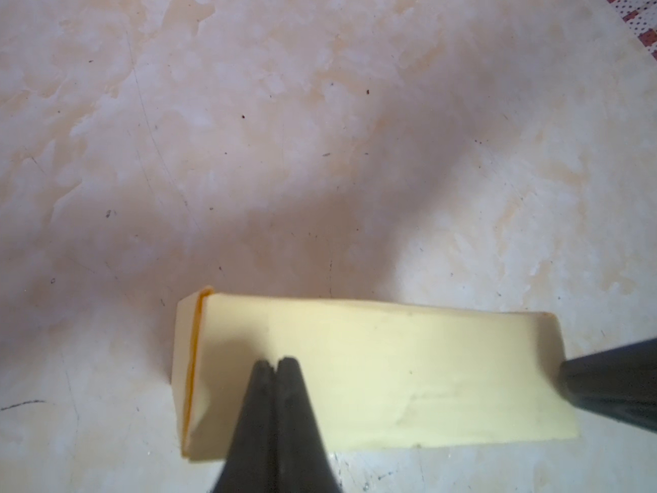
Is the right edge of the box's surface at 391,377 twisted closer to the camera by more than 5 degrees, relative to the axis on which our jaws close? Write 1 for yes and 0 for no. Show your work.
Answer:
Normal (right, down, forward): [0.44, -0.13, -0.89]
Line between the fingertips: [0.99, -0.02, 0.16]
Result: 0
